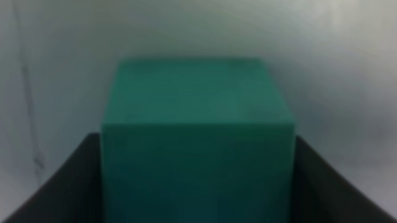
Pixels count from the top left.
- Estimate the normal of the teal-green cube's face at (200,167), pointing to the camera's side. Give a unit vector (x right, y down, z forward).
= [0.11, 0.33, -0.94]
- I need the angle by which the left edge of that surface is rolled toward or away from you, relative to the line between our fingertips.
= 4 degrees toward
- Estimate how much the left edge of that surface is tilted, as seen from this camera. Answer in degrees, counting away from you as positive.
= -7
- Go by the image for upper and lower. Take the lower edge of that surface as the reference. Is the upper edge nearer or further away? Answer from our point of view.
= nearer
